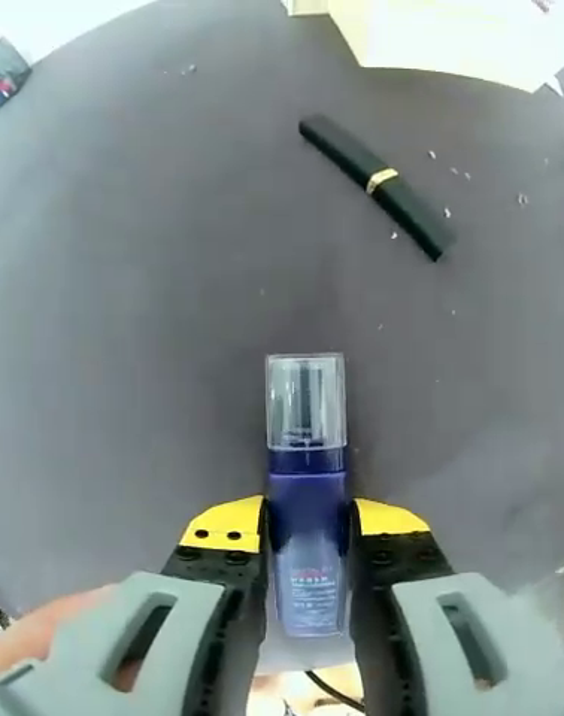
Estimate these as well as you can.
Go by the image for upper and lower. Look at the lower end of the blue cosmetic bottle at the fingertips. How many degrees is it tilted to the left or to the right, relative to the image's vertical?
1° right
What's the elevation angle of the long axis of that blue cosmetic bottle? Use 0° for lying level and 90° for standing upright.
1°
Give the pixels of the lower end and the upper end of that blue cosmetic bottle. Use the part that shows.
(308, 636) and (305, 354)
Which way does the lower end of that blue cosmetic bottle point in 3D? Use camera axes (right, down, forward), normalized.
x=0.01, y=1.00, z=-0.05
